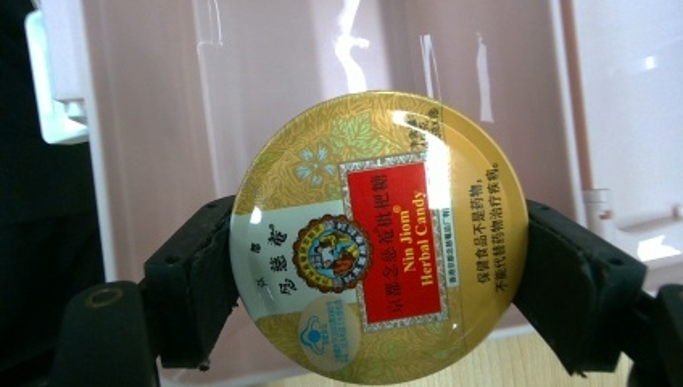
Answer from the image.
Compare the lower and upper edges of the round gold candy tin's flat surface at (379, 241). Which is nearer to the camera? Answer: Upper
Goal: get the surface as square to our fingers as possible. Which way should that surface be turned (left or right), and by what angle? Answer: Turn it left by 2 degrees
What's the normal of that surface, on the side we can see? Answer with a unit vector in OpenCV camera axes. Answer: x=0.03, y=0.11, z=-0.99
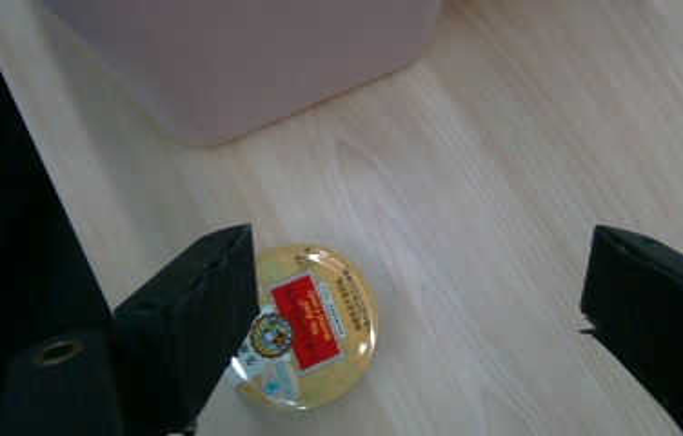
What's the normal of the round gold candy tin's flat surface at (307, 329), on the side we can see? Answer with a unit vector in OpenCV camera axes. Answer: x=-0.01, y=-0.23, z=-0.97
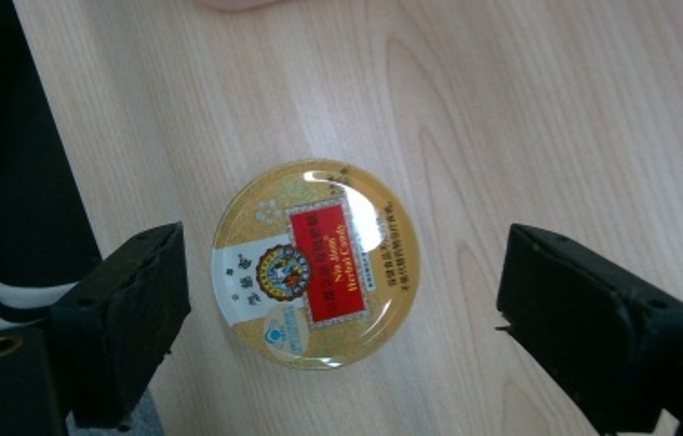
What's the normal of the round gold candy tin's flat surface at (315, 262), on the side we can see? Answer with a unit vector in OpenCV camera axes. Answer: x=0.17, y=-0.04, z=-0.98
